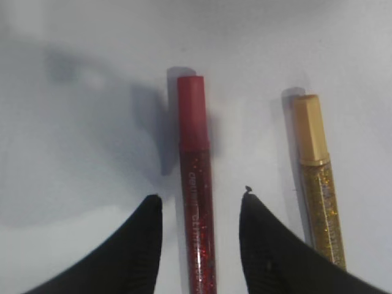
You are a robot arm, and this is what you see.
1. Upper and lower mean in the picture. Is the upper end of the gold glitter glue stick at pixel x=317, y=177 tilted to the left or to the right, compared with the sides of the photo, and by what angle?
left by 8 deg
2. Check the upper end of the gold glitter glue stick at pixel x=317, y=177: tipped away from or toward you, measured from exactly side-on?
toward
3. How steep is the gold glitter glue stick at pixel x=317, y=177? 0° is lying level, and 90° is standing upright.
0 deg
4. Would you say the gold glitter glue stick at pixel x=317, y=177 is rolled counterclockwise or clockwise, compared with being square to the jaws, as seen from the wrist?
CCW
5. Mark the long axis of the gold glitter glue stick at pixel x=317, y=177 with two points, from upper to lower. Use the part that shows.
x=305, y=95 and x=331, y=268
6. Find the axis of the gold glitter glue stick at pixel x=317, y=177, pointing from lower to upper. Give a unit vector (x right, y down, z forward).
[-0.23, -0.93, -0.28]
